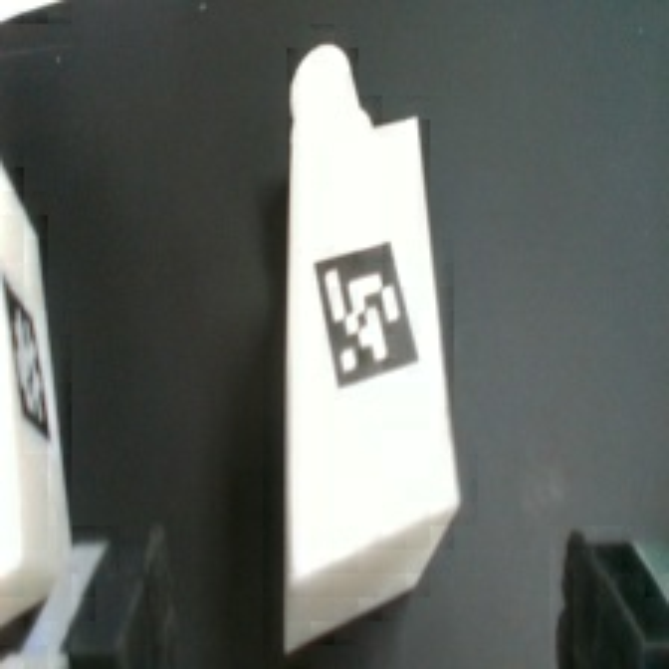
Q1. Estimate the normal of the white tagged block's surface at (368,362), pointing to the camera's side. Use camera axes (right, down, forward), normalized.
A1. (0.07, -0.53, -0.85)

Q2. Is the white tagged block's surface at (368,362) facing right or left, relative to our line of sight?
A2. right

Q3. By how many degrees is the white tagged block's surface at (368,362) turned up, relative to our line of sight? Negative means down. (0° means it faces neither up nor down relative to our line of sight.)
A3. 30

